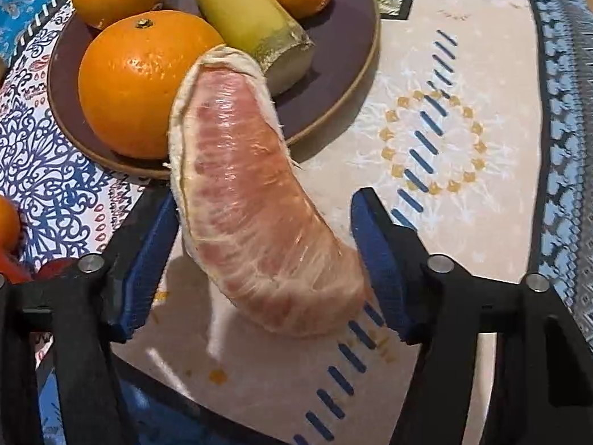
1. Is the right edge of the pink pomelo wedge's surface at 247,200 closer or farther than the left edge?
farther
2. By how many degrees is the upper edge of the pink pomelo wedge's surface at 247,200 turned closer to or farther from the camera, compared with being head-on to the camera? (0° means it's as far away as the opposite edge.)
0°
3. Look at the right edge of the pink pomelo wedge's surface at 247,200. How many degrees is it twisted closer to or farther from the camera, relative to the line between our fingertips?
14° farther
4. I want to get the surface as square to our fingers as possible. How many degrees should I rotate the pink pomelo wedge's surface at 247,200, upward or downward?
turn it 30° down
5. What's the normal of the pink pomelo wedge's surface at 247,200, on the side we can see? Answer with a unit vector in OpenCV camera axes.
x=0.35, y=0.06, z=-0.94
